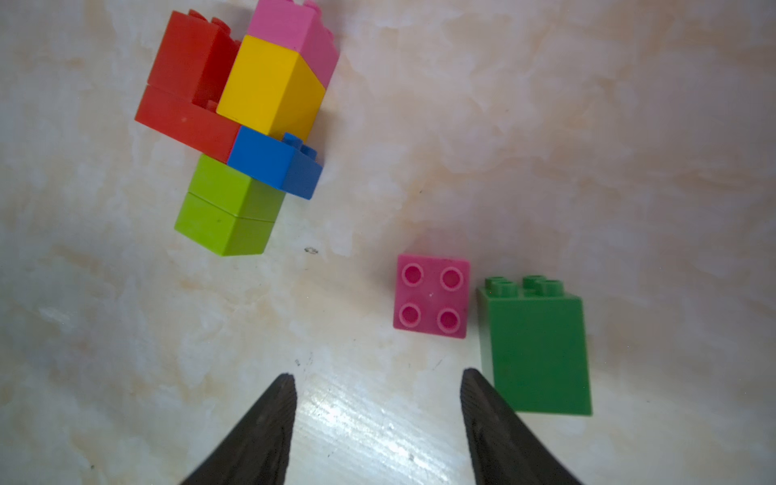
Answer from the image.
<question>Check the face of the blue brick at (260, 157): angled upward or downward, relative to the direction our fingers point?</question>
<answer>Upward</answer>
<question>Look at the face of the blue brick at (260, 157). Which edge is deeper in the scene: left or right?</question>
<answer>The left edge</answer>
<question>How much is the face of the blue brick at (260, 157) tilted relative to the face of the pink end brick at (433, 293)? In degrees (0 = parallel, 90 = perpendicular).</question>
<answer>1 degree</answer>
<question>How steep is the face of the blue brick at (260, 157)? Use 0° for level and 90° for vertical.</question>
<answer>2 degrees</answer>
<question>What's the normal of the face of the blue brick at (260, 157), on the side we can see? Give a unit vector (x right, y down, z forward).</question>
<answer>[-0.17, 0.02, -0.99]</answer>
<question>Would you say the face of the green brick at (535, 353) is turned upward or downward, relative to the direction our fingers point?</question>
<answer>Upward</answer>
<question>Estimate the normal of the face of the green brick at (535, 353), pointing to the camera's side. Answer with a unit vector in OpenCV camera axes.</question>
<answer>[-0.18, 0.00, -0.98]</answer>
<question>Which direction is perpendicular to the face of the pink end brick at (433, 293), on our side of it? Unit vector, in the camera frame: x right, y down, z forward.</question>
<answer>[-0.16, 0.04, -0.99]</answer>
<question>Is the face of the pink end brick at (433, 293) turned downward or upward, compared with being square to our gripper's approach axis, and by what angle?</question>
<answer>Upward by 26 degrees</answer>
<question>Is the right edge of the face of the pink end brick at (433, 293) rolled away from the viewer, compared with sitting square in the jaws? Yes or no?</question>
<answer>No</answer>
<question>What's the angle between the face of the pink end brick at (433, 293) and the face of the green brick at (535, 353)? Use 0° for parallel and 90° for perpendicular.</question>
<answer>3 degrees</answer>
